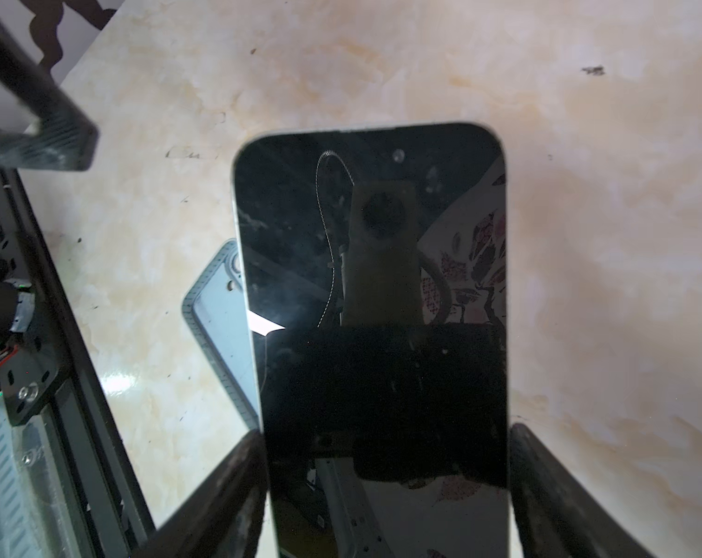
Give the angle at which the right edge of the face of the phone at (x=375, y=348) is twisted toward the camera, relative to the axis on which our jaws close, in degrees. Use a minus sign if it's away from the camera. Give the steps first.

Normal (right, down, forward): (-0.09, 0.14, -0.99)
Line between the fingertips: (0.99, 0.00, -0.10)
Result: 0

